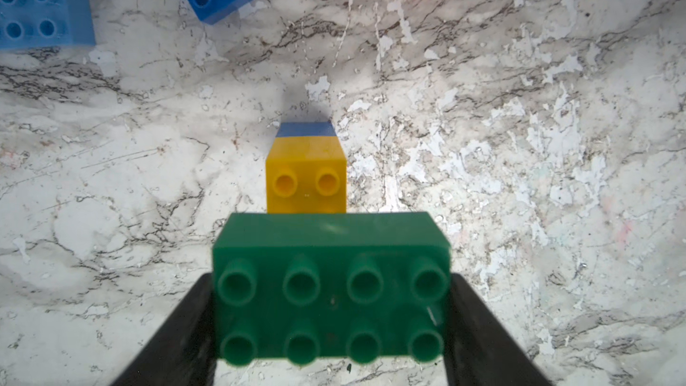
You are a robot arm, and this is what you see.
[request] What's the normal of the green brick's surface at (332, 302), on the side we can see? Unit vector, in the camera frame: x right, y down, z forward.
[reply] [0.06, 0.33, -0.94]
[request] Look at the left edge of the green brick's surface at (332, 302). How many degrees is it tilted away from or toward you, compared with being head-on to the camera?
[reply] Toward by 1°
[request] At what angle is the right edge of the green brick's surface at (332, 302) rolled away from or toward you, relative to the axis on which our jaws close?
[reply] 0°
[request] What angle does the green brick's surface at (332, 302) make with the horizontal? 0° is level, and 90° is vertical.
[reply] 4°
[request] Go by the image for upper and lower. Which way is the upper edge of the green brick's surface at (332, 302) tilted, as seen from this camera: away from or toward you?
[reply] Toward
